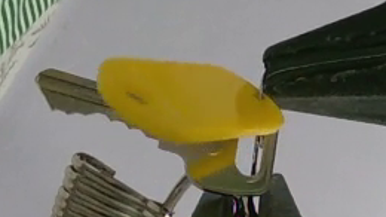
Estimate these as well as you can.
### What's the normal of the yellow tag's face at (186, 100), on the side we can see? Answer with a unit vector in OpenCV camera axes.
(0.32, -0.55, -0.77)

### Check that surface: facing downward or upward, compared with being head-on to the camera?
Up

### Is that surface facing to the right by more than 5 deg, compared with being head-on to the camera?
Yes

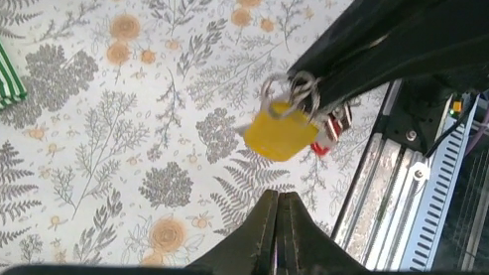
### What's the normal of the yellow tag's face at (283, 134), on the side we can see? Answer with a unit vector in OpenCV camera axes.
(-0.26, 0.79, -0.56)

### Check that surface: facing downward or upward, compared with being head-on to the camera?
Down

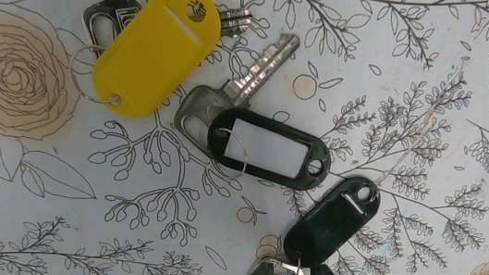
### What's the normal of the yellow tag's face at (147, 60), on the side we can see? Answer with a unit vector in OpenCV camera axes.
(0.07, 0.22, -0.97)

